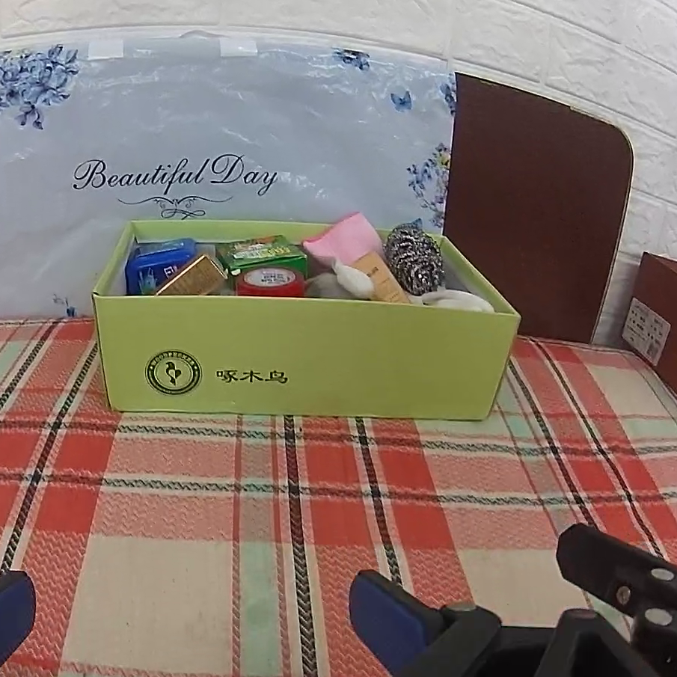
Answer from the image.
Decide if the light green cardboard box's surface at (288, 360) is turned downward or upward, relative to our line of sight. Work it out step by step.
Normal (right, down, forward): x=0.16, y=0.50, z=-0.85
Result: down
